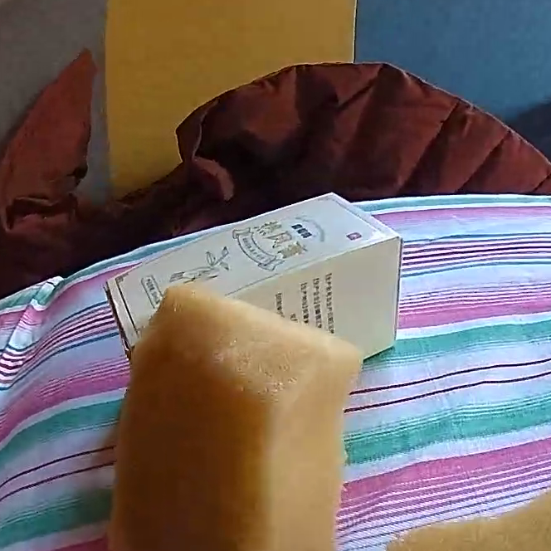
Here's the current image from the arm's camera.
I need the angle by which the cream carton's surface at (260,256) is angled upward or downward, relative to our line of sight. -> Upward by 59 degrees.
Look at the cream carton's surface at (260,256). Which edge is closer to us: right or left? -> The right edge.
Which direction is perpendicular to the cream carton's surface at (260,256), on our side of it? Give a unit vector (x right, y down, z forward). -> [-0.11, -0.83, -0.55]
